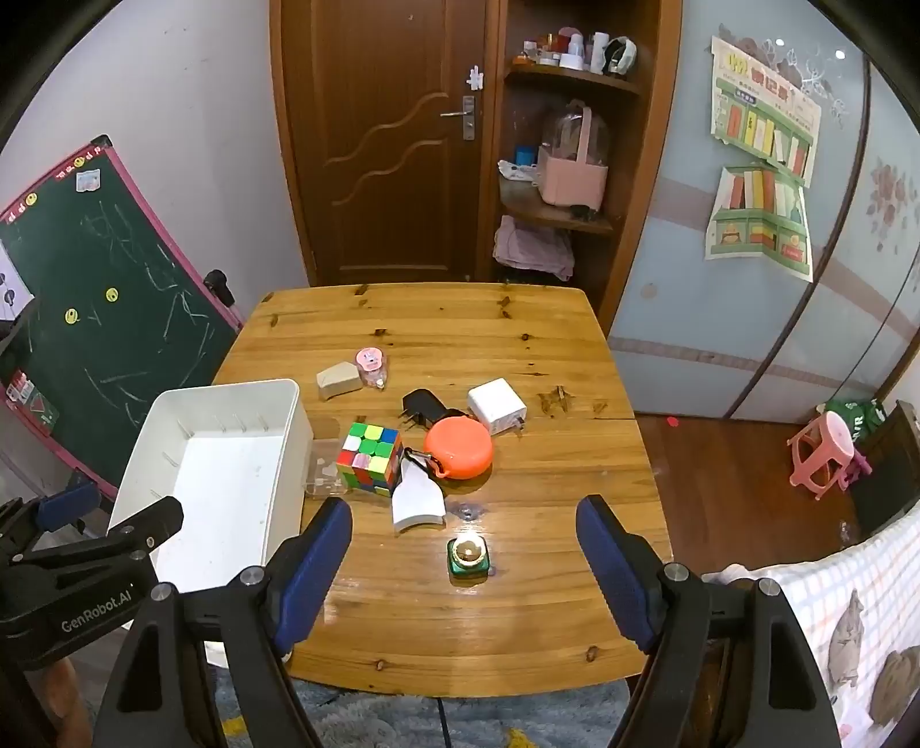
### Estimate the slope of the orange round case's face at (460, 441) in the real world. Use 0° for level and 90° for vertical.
5 deg

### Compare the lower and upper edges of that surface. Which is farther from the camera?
the upper edge

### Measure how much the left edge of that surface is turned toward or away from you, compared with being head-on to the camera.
toward me by 4 deg

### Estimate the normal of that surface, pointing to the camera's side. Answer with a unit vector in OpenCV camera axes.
[0.05, -0.76, -0.65]

